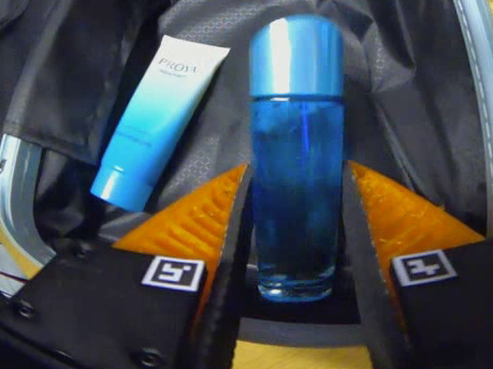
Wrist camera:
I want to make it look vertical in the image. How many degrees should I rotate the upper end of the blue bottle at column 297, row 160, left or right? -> 0 degrees
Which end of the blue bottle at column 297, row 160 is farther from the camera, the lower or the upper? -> lower
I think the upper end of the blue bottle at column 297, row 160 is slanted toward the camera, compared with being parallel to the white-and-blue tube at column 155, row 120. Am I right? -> yes
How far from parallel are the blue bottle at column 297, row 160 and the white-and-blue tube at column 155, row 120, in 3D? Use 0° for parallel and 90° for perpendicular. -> 32 degrees
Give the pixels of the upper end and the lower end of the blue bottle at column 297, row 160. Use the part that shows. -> column 298, row 14 and column 296, row 303
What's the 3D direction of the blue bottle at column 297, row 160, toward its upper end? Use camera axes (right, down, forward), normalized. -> [0.00, -0.96, -0.28]
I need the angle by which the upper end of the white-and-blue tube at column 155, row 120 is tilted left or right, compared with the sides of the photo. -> right by 27 degrees
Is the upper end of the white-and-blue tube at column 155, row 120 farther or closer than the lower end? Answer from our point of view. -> farther
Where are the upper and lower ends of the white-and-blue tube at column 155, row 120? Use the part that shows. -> column 201, row 35 and column 115, row 206
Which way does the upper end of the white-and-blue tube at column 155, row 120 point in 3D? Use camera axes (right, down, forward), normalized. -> [0.27, -0.94, 0.20]
